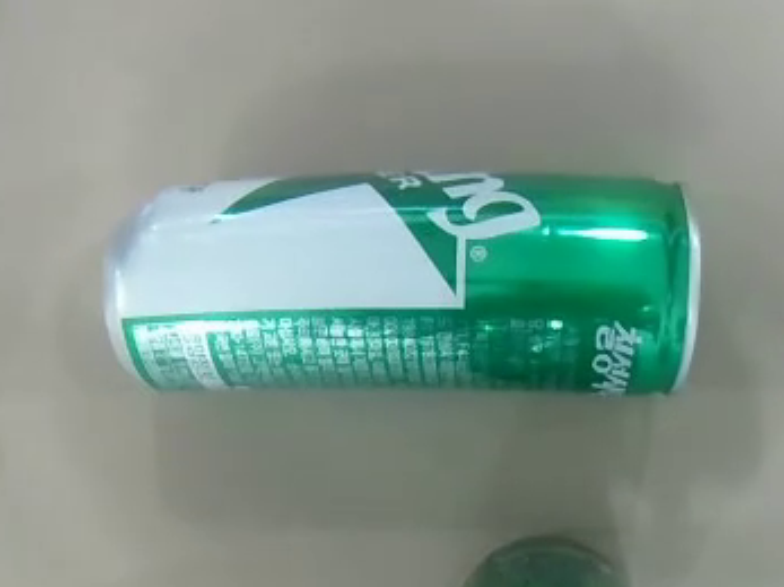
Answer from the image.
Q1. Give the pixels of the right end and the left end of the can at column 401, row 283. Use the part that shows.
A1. column 699, row 294 and column 104, row 297

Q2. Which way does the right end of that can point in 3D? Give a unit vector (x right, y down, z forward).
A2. x=0.98, y=0.00, z=-0.19

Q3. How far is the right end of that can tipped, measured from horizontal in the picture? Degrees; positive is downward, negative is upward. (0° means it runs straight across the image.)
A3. 0

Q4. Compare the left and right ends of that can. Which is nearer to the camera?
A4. Right.

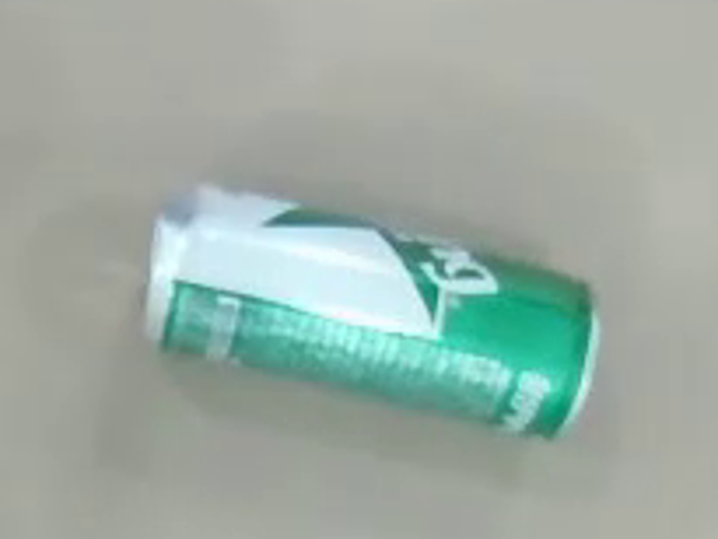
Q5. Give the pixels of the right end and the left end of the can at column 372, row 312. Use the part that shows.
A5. column 592, row 375 and column 149, row 258

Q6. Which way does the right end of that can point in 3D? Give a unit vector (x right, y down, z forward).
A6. x=0.96, y=0.24, z=0.12

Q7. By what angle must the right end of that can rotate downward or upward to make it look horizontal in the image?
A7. Turn it 15 degrees up.

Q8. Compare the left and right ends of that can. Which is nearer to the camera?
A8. Left.

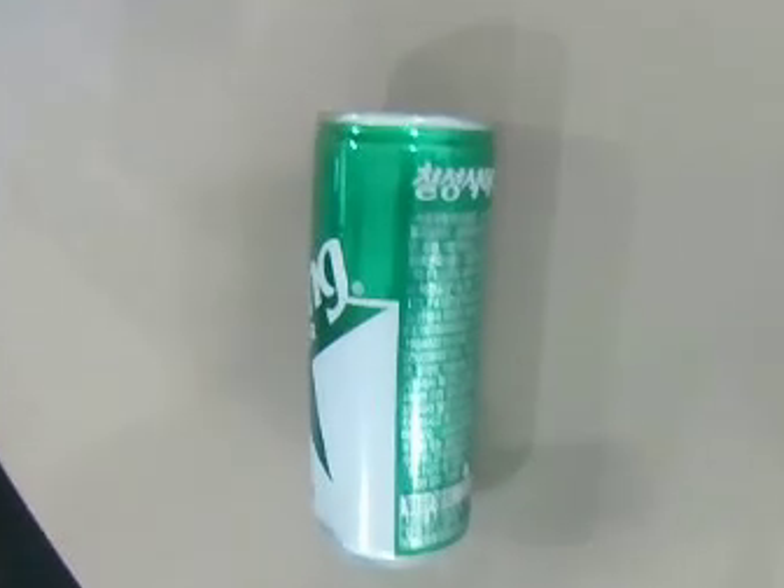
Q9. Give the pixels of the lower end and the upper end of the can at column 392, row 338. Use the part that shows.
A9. column 392, row 561 and column 402, row 115

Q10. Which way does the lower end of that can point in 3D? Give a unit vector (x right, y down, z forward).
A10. x=-0.02, y=0.97, z=0.23

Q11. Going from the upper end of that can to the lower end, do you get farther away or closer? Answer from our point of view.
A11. Farther away.

